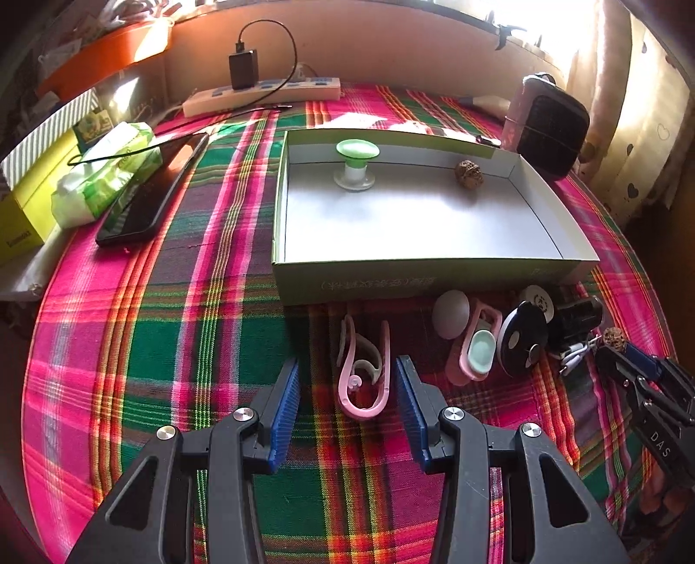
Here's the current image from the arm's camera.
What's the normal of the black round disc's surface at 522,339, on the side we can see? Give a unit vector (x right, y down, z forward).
x=0.23, y=0.08, z=-0.97
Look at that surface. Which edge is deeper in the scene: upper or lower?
the lower edge
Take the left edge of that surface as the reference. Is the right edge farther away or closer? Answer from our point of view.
farther away
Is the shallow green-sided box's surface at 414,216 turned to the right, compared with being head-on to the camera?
yep
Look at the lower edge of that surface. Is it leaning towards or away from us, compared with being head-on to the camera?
towards us
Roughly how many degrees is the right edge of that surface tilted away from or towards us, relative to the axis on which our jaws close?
4 degrees away from us
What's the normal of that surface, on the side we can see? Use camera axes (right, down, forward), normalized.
x=0.08, y=-0.54, z=-0.84
